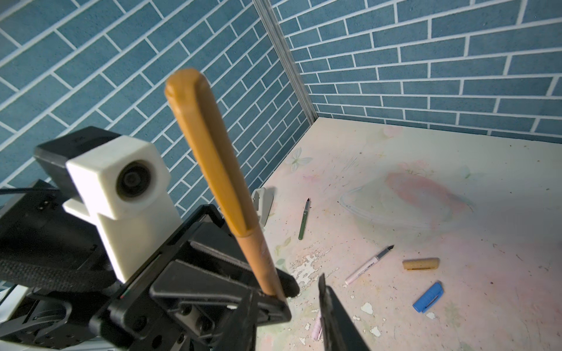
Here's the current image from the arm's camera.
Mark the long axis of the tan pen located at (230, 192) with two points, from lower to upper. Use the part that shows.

(278, 304) and (179, 70)

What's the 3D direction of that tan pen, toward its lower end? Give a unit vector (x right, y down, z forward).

(0.18, 0.80, 0.57)

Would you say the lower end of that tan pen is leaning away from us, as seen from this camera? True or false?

True

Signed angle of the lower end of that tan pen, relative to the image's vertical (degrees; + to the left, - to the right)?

-23

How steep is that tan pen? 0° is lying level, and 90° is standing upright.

70°

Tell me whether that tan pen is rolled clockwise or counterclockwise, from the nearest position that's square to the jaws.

Counterclockwise

